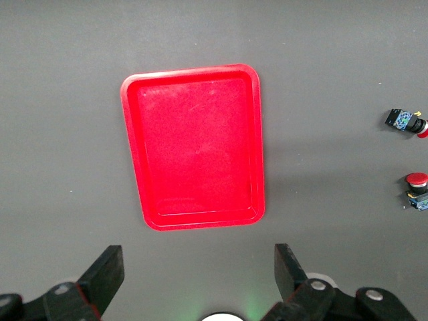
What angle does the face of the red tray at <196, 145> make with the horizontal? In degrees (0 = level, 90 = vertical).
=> 0 degrees
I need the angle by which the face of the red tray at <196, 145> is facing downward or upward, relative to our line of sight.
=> down by 13 degrees
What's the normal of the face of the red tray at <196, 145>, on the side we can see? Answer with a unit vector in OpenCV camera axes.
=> (-0.02, 0.28, -0.96)
